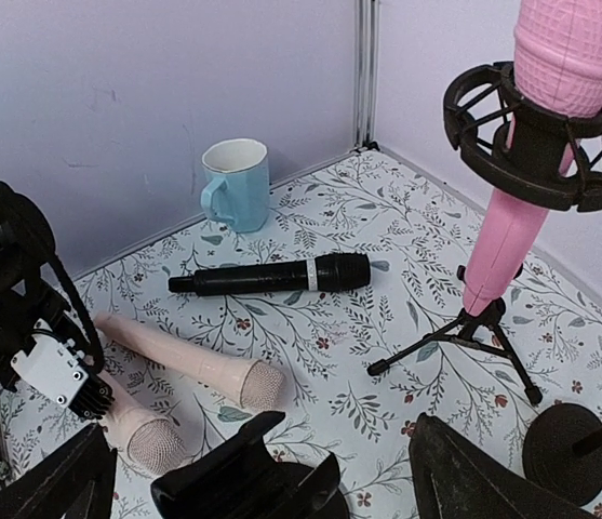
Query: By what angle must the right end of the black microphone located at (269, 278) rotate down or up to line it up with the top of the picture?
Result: Turn it down by 5 deg.
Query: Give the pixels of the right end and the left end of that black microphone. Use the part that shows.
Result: (370, 268) and (168, 286)
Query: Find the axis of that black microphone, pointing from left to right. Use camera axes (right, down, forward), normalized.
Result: x=0.99, y=-0.09, z=-0.05
